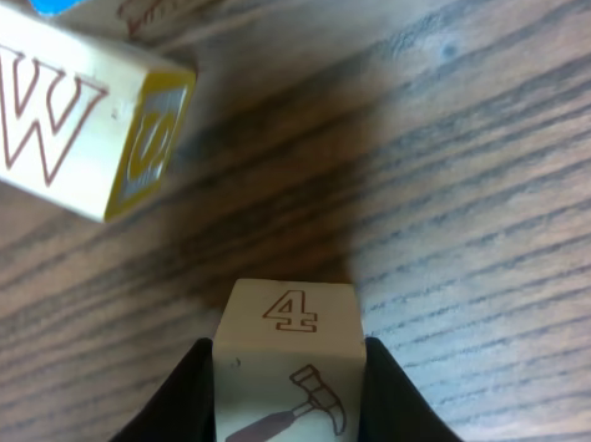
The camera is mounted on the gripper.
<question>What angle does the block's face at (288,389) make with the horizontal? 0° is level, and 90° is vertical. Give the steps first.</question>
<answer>Normal (right, down, forward): (-0.01, 0.24, -0.97)
Up: (-0.06, 0.31, -0.95)
Result: 5 deg.</answer>
